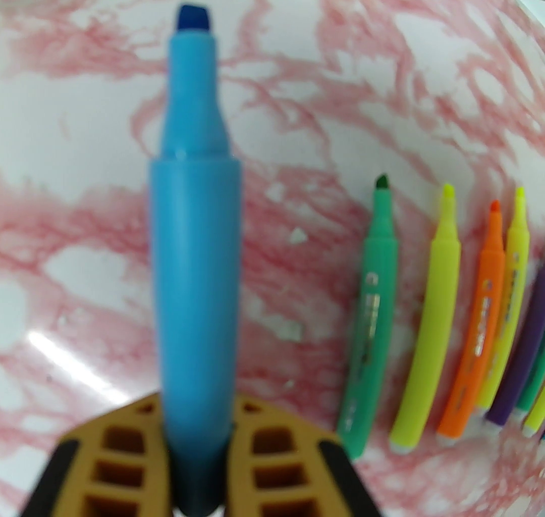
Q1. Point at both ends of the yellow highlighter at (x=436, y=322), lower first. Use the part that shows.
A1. (x=398, y=453) and (x=446, y=184)

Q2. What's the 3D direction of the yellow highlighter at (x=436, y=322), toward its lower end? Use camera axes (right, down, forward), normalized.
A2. x=-0.14, y=0.99, z=-0.06

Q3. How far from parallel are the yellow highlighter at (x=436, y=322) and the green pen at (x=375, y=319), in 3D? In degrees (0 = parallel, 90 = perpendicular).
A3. 3 degrees

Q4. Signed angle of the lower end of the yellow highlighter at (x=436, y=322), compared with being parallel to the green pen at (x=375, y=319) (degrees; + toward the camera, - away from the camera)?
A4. 2

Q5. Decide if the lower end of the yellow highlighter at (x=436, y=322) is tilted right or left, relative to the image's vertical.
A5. left

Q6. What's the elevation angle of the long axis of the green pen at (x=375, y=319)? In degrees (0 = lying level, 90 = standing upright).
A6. 1 degree

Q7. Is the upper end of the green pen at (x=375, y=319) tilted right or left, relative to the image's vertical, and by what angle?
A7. 7 degrees right

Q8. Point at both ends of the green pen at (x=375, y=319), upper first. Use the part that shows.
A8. (x=381, y=174) and (x=345, y=458)

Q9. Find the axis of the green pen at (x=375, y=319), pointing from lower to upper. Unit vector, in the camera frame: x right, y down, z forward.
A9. x=0.08, y=-1.00, z=0.05

